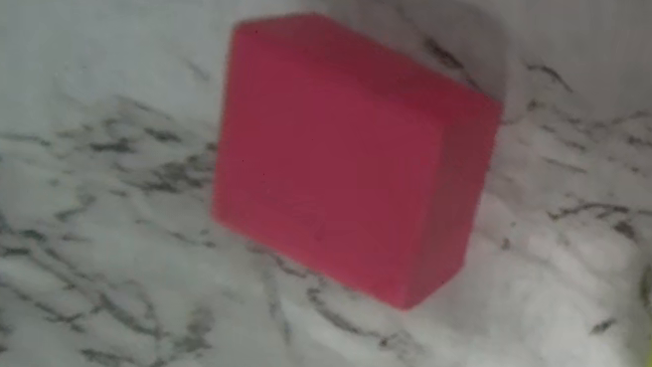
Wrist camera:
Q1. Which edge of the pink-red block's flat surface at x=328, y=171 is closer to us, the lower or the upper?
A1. Upper

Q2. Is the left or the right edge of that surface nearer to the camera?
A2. Right

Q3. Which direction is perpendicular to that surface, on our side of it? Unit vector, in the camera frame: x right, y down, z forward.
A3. (-0.63, 0.31, -0.71)

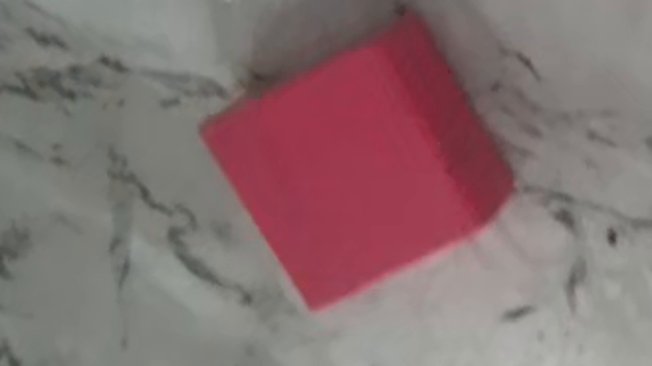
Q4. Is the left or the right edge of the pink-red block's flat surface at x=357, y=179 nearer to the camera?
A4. Right

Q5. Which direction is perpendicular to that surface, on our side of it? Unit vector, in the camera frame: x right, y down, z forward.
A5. (-0.36, 0.38, -0.85)

